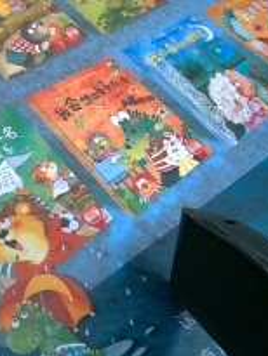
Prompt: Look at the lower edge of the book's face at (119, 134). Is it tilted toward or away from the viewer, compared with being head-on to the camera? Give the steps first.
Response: Normal (right, down, forward): [0.37, -0.49, -0.79]
Result: toward the viewer

